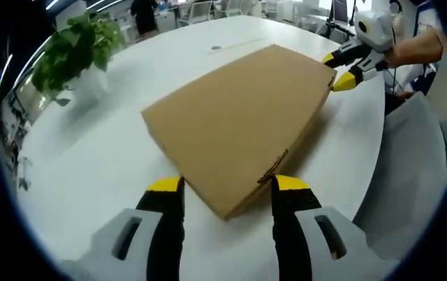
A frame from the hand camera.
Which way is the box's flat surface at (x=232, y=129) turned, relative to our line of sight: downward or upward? Upward
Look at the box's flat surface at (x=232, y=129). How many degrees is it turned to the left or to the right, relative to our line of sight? 0°
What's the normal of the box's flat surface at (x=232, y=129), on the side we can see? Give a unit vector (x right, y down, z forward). (-0.05, -0.53, -0.85)
